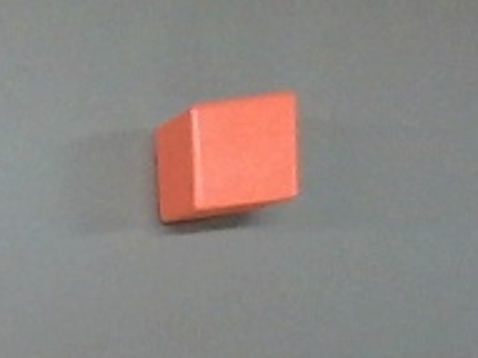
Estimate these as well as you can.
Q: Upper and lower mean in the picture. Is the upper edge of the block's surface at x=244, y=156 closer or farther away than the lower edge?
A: Farther away.
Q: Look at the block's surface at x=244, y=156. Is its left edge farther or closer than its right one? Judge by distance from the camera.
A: Closer.
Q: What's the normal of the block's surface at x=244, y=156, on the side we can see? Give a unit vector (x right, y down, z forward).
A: [0.37, -0.12, -0.92]
